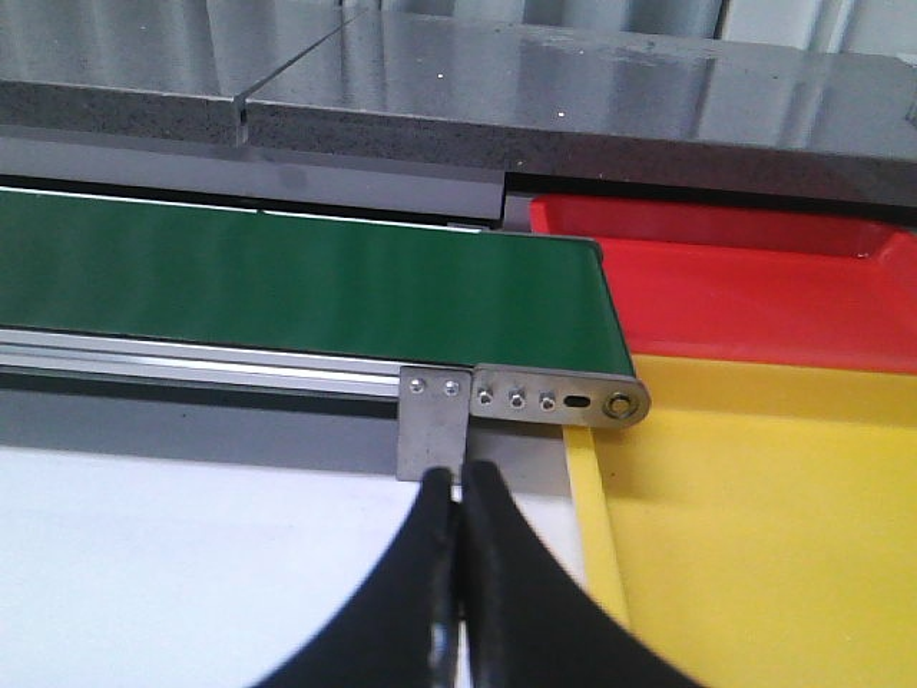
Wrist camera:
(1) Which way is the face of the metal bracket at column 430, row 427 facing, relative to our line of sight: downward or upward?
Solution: Downward
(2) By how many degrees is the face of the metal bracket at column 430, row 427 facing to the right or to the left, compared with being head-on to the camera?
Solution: 5° to the left
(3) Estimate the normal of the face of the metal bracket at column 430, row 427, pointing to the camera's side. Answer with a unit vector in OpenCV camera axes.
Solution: [-0.04, 0.54, -0.84]
